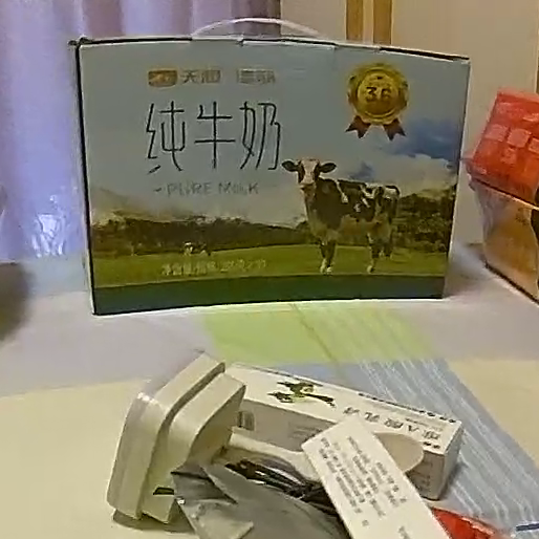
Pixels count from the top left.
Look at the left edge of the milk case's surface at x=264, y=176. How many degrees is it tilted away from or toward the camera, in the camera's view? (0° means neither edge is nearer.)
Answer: Toward the camera by 17 degrees
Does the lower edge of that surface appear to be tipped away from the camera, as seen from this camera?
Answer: Yes
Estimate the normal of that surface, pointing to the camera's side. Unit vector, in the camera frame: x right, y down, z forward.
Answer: x=0.29, y=0.30, z=-0.91
